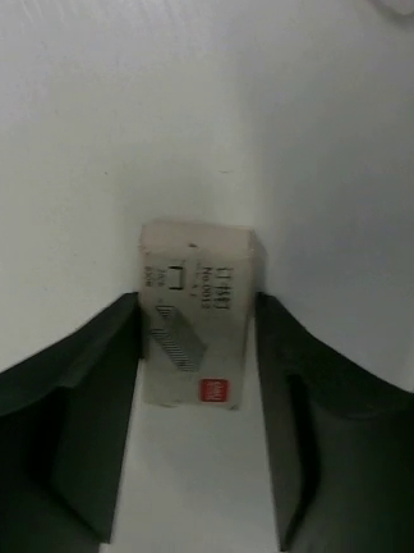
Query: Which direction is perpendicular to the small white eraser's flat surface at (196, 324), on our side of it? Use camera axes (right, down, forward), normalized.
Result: (-0.04, 0.46, -0.89)
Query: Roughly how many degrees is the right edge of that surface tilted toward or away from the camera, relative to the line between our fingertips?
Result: Toward by 2°
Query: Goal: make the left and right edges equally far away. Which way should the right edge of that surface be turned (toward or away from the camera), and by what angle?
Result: Turn it away from the camera by 4°
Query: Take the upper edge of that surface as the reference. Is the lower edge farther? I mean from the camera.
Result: Yes
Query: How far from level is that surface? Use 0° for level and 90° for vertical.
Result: 3°
